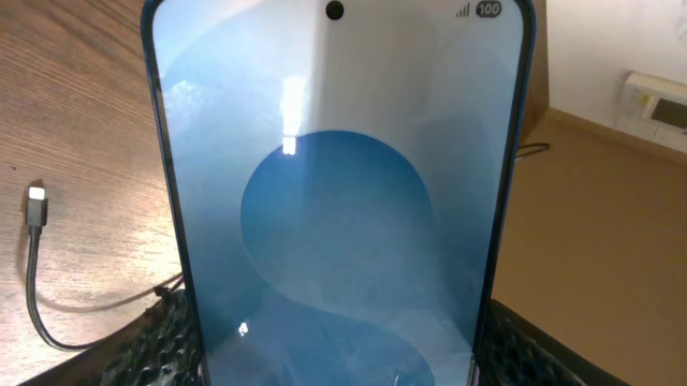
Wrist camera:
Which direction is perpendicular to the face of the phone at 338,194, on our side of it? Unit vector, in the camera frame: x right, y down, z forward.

x=0.00, y=0.33, z=-0.94

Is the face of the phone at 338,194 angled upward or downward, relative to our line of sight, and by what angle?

20 degrees downward

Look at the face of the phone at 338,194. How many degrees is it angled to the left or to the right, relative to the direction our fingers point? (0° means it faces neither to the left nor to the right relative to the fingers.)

0 degrees

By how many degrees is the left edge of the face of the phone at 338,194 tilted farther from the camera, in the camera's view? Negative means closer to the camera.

1

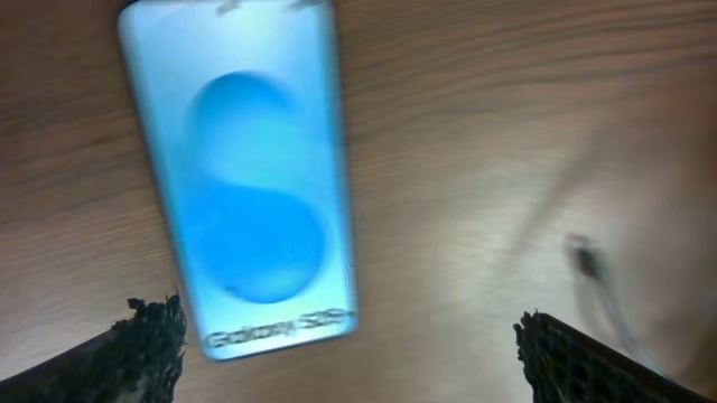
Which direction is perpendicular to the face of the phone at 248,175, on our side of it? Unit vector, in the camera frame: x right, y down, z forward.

x=0.25, y=0.28, z=-0.93

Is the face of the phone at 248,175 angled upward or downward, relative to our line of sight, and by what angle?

12 degrees downward

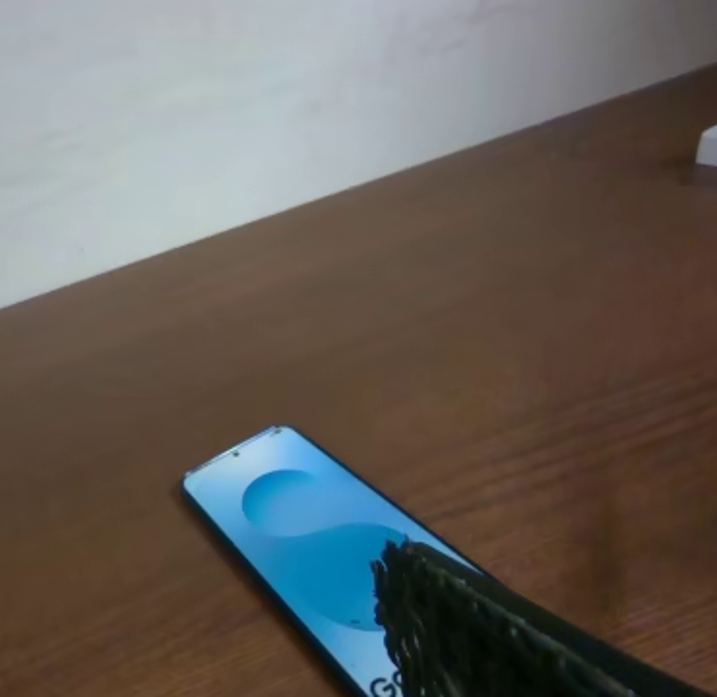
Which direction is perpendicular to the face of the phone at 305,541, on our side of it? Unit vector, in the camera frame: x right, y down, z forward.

x=-0.06, y=-0.82, z=-0.57

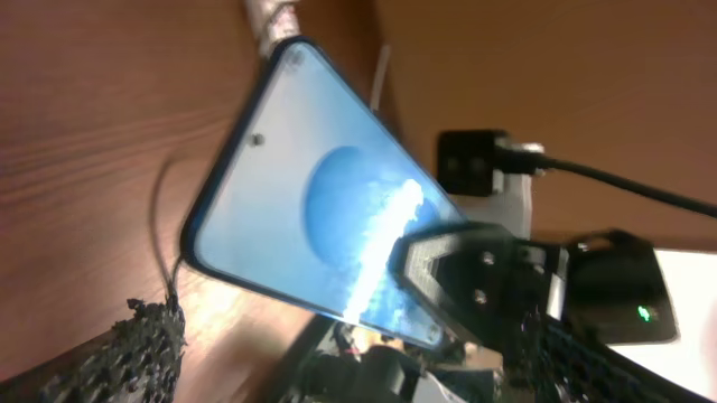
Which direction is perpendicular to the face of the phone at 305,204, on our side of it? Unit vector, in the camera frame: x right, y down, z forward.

x=0.76, y=0.11, z=-0.64

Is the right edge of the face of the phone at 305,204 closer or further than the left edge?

further

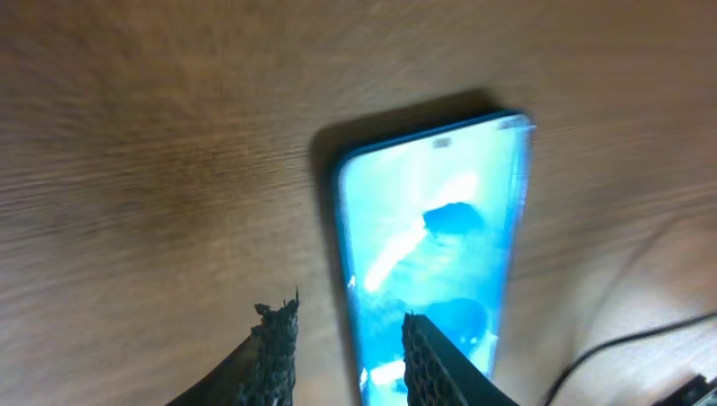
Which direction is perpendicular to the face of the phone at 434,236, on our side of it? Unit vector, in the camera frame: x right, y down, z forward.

x=0.42, y=0.42, z=-0.81

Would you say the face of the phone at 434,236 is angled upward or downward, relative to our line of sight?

downward

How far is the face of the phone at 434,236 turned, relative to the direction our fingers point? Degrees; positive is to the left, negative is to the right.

-25

